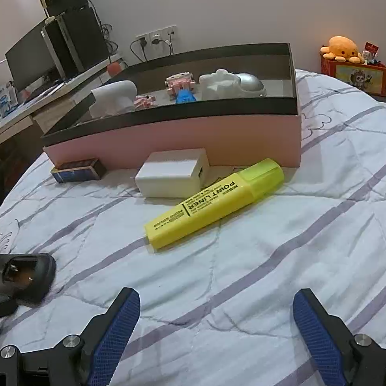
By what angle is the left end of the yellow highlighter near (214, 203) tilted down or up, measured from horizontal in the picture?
29° down.
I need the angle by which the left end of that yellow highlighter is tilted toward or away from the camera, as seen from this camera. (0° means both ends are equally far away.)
8° toward the camera.
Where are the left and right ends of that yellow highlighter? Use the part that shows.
(149, 241) and (280, 168)
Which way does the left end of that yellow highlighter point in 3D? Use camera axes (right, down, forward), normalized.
(-0.87, 0.48, -0.07)
